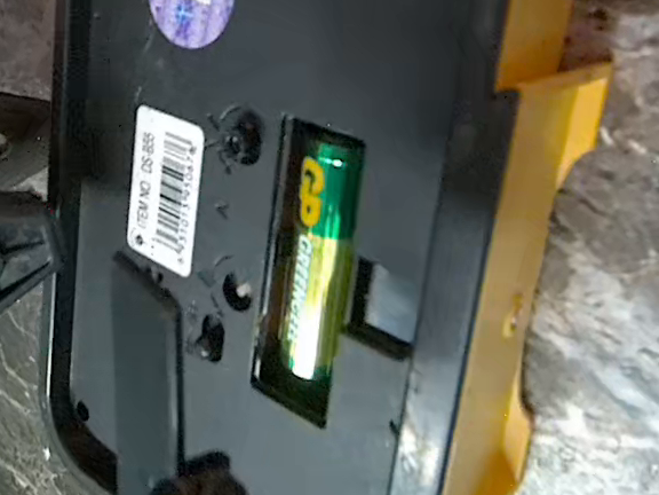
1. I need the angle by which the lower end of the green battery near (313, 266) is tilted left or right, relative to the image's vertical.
7 deg left
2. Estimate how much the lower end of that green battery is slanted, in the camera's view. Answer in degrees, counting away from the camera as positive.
27
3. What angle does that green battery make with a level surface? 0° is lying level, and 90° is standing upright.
0 deg
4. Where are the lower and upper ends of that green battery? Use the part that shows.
(293, 416) and (331, 126)
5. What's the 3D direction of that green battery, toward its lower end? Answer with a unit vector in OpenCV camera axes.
[-0.15, 0.90, 0.41]
